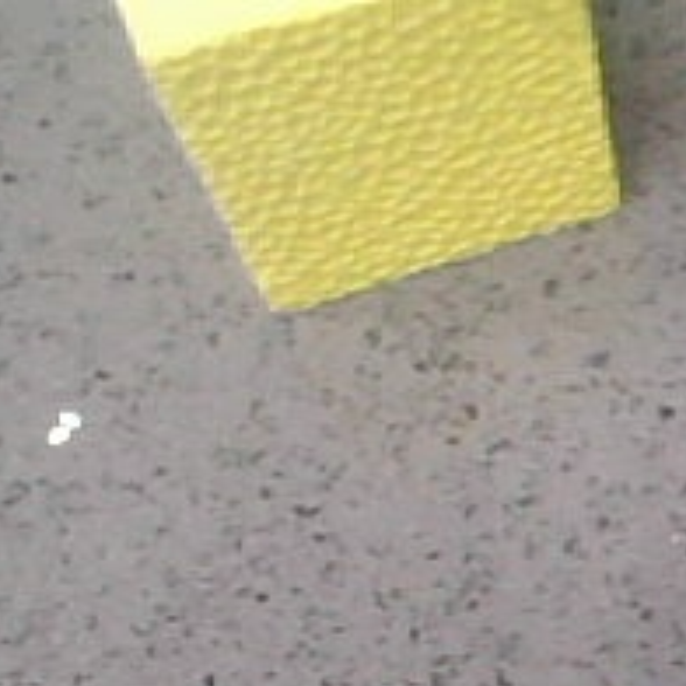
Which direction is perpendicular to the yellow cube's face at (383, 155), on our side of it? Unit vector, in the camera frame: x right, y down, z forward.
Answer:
(0.24, 0.80, -0.55)
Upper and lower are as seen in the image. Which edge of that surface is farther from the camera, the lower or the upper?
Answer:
lower
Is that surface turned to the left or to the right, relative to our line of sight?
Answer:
right
